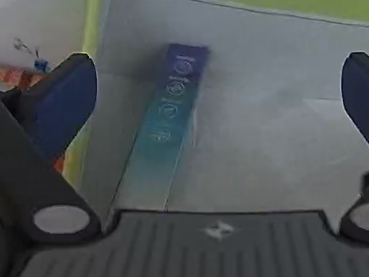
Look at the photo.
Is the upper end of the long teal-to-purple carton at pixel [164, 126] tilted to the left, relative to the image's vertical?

No

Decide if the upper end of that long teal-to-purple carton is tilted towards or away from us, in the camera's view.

Away from us

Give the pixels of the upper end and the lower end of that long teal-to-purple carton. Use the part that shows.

[191, 41] and [138, 211]

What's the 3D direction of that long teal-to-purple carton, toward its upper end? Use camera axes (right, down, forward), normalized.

[0.21, -0.78, 0.59]

